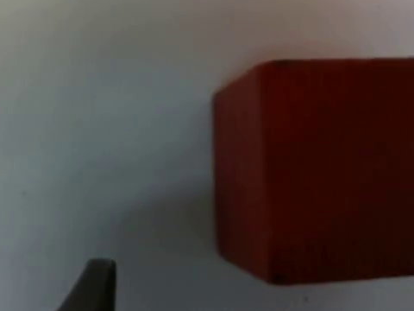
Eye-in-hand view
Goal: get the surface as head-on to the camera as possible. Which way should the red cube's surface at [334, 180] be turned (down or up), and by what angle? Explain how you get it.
Normal (right, down, forward): x=0.20, y=-0.11, z=-0.97
Result: Turn it down by 4 degrees

